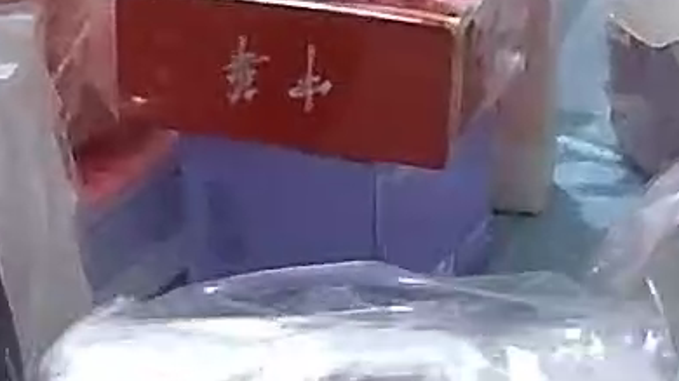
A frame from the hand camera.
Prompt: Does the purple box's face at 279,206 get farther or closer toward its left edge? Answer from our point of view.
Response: farther

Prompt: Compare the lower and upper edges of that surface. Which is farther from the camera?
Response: the lower edge

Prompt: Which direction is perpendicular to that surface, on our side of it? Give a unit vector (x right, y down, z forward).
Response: x=-0.33, y=0.52, z=-0.78

